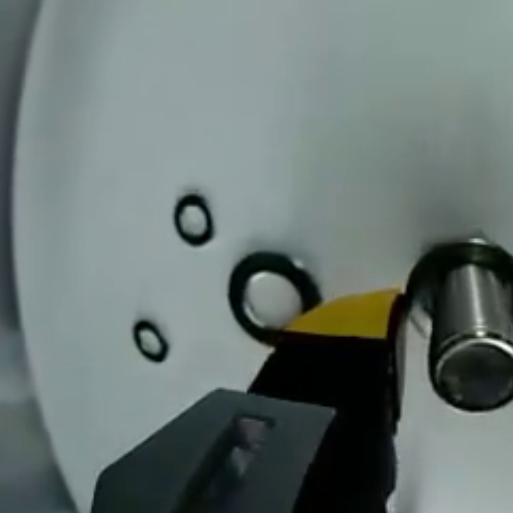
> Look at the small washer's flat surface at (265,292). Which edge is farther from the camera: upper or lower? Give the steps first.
Normal (right, down, forward): (-0.42, 0.23, -0.88)
Result: The lower edge
